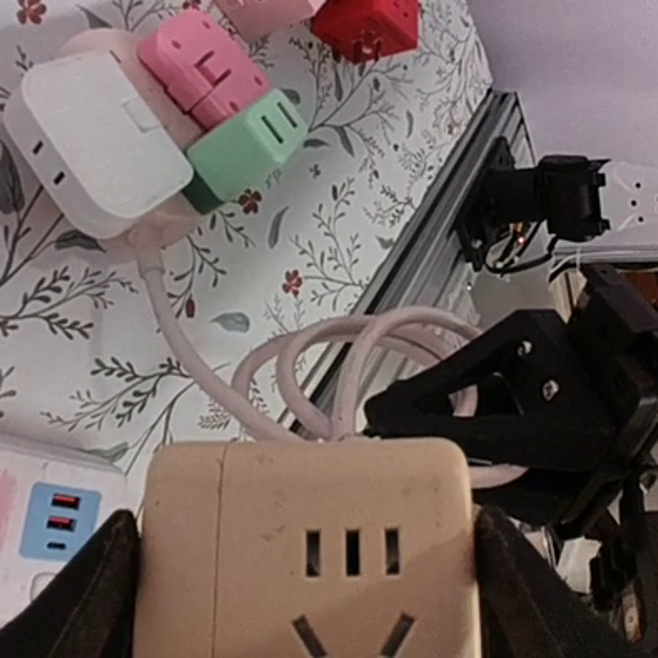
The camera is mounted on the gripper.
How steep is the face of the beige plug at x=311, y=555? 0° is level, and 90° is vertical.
55°
